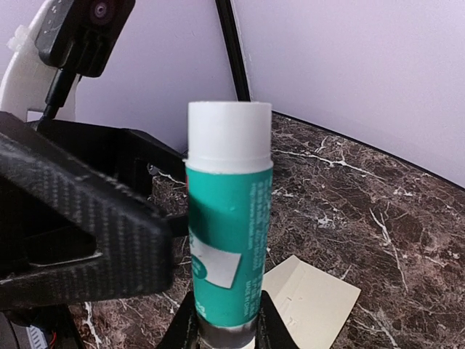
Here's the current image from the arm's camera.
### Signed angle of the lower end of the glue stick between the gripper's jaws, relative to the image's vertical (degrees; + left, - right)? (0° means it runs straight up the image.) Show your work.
Ends: lower 229,348; upper 226,101
Result: -1

